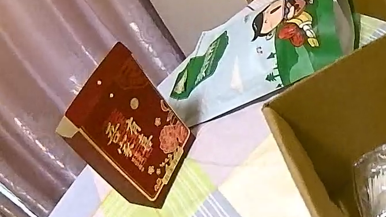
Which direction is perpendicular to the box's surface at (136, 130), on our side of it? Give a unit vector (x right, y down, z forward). x=0.67, y=-0.02, z=-0.74
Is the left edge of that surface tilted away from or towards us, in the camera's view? Towards us.
